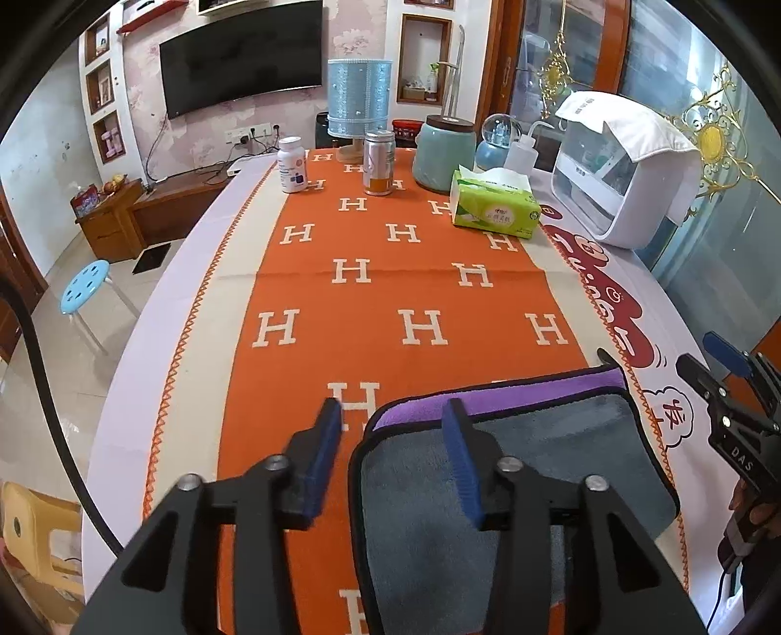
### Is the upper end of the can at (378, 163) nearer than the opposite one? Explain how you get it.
Ends: upper (380, 130); lower (376, 196)
Axis, lower to upper (right, down, forward): [0.07, -0.72, -0.69]
Result: yes

